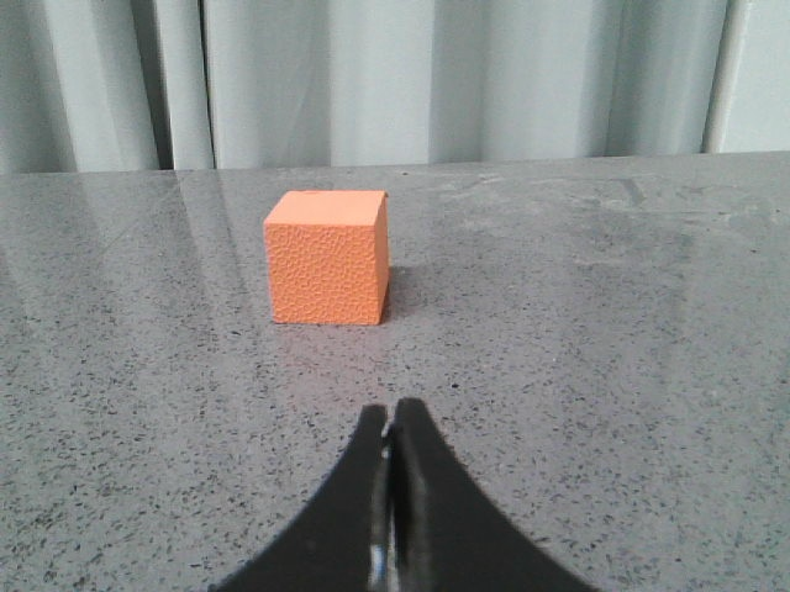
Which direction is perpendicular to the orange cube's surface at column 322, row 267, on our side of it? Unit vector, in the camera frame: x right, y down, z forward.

x=-0.09, y=0.46, z=-0.88

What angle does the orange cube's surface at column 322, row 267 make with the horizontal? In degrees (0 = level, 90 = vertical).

89°

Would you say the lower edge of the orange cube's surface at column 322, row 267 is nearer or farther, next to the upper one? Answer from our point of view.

Farther

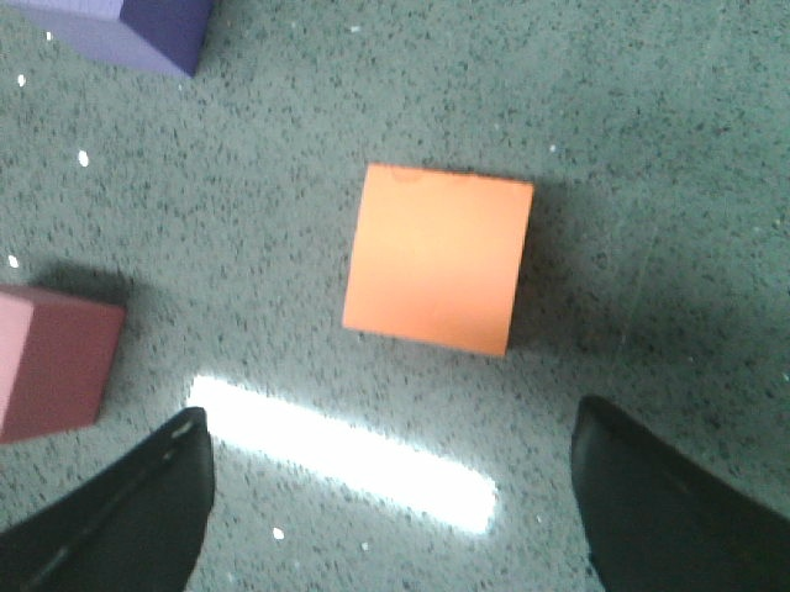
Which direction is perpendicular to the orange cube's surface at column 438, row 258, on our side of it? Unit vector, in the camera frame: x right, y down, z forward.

x=-0.18, y=-0.06, z=-0.98

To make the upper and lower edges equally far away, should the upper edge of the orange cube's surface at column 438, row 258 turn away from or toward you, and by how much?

Turn it 7° toward me

